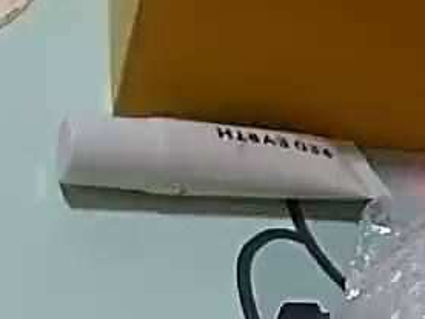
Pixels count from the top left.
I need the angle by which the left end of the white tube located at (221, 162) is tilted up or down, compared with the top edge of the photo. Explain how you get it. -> Ends: left (57, 149); right (386, 173)
Result: 4 degrees up
